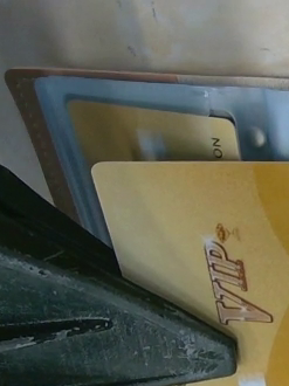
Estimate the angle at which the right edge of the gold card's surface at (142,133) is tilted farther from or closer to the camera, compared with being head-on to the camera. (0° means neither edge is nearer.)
closer to the camera by 45 degrees

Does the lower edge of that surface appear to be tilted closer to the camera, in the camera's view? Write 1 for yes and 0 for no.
0

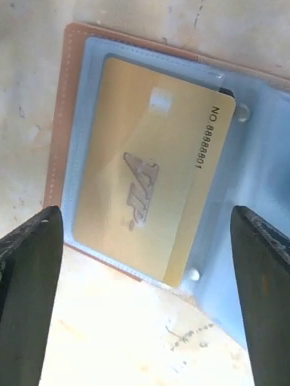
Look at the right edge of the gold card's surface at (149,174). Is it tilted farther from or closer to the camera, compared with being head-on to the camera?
closer to the camera

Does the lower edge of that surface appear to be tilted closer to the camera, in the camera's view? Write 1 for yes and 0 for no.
0

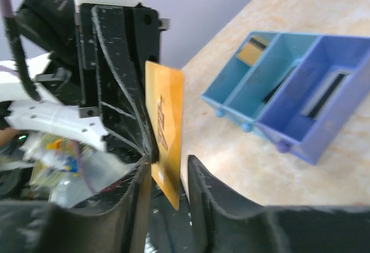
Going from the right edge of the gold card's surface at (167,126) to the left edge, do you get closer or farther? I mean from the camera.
farther

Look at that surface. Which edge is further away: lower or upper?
the lower edge

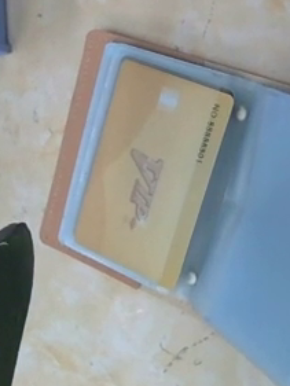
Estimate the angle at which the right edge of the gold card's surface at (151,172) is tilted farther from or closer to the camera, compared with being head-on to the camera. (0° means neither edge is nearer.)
closer to the camera by 30 degrees

